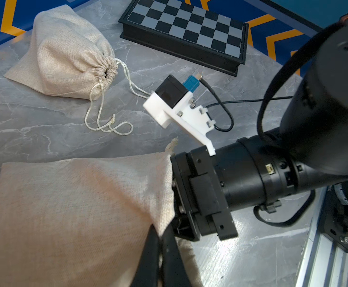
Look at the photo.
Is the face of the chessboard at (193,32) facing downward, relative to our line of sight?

no

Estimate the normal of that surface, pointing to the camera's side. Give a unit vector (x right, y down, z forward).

(0.18, -0.40, -0.90)

